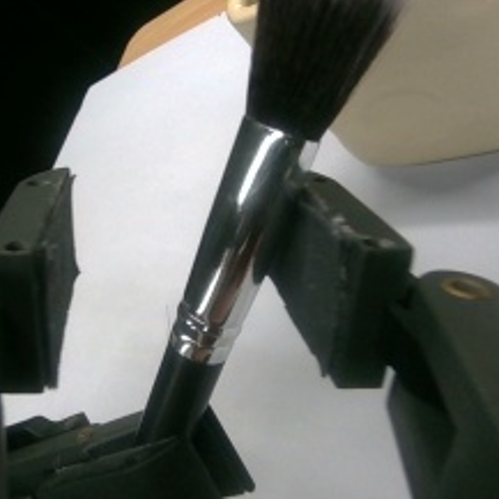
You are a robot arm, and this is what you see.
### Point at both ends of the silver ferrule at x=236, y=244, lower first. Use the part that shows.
x=201, y=362 and x=272, y=124

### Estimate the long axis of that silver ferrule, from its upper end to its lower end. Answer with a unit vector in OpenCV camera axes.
x=-0.28, y=0.91, z=0.29

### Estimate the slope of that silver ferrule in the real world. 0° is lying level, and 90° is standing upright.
26 degrees

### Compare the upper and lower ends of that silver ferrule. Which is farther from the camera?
the lower end

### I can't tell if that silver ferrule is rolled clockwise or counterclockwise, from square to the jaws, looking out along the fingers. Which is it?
clockwise

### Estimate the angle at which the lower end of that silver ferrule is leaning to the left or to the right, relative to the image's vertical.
17 degrees to the left

